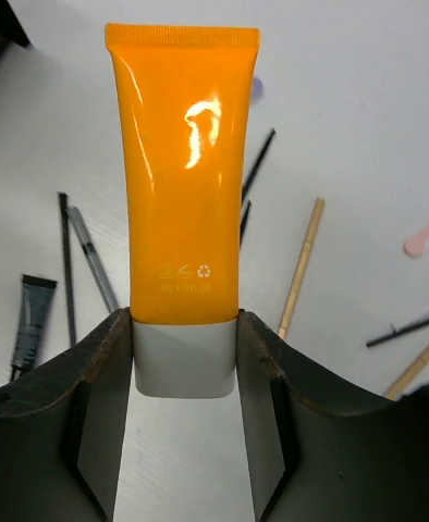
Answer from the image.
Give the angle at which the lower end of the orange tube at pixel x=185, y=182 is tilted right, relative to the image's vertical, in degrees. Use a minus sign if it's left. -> 1
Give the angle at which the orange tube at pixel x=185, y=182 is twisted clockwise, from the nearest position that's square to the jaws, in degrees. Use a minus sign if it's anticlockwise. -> -1
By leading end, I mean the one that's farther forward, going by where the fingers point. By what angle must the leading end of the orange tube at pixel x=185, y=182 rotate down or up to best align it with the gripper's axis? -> Turn it down by 51°.
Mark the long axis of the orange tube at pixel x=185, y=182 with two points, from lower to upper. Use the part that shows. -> x=188, y=324 and x=181, y=23
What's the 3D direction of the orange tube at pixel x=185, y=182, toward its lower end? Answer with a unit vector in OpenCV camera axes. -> [0.01, 0.98, 0.18]
